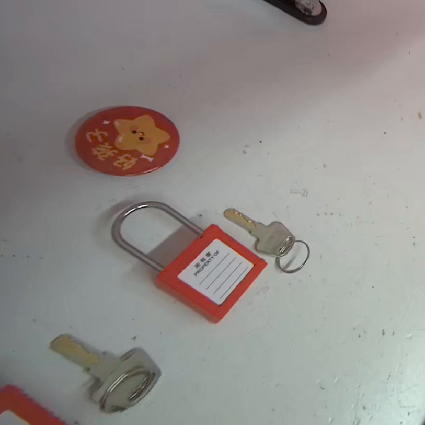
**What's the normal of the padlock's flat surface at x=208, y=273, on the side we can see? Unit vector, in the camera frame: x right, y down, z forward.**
[0.11, -0.28, -0.95]

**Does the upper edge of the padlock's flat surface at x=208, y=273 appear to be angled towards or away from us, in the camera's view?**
Away.

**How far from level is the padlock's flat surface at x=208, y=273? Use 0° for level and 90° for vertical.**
1°.

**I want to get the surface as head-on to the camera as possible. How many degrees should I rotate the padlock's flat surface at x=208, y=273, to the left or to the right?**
Turn it left by 6°.

